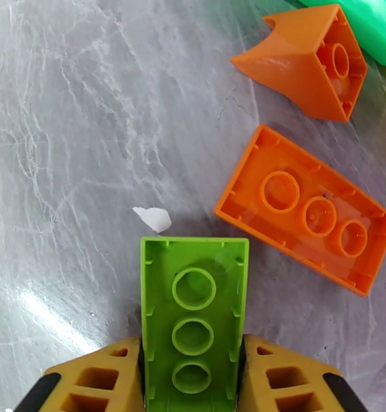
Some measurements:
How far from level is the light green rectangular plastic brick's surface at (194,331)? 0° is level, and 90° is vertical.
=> 3 degrees
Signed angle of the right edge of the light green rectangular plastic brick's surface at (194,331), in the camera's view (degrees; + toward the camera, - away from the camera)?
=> -2
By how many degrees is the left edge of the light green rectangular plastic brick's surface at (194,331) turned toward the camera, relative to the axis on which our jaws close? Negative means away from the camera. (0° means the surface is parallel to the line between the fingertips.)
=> 1
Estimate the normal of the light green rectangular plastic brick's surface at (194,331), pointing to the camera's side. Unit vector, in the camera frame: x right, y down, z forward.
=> [0.03, -0.11, -0.99]
